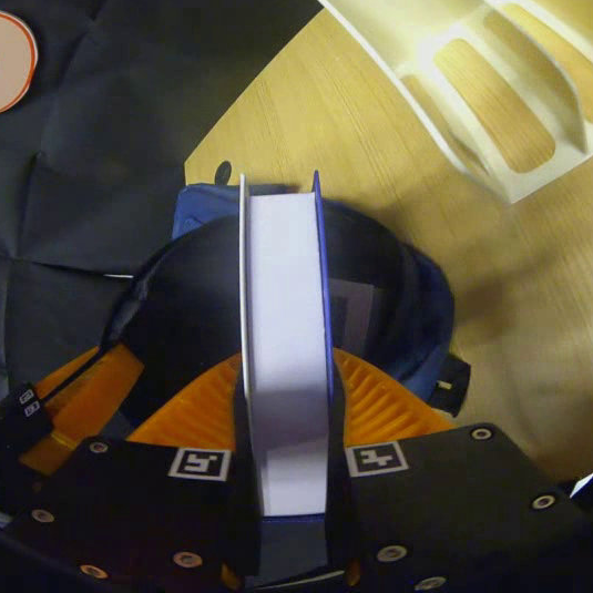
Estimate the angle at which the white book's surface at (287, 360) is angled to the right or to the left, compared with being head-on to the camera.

0 deg.

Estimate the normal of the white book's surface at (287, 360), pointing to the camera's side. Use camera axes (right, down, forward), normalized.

x=0.01, y=-0.18, z=-0.98

